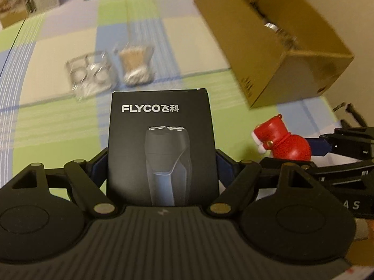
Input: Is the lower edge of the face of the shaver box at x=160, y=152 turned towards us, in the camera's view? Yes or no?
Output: yes
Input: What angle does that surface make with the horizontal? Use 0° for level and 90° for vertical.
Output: 6 degrees
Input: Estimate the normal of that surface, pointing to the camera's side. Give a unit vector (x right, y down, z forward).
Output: (0.13, -0.28, -0.95)
